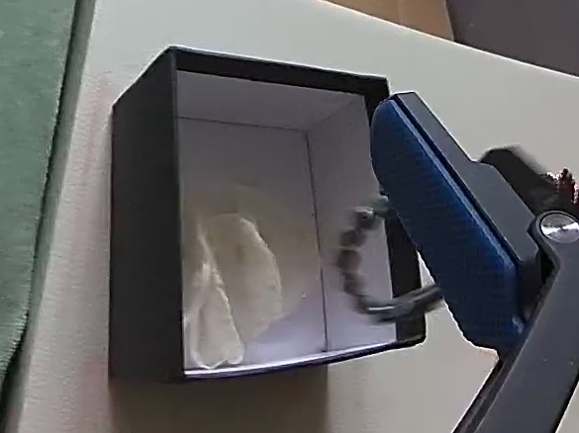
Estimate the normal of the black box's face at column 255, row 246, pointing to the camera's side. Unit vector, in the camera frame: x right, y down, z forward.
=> (0.57, -0.26, -0.78)
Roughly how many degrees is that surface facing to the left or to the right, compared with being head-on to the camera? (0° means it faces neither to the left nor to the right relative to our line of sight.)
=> 33 deg right
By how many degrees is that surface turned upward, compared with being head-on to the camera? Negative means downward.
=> 14
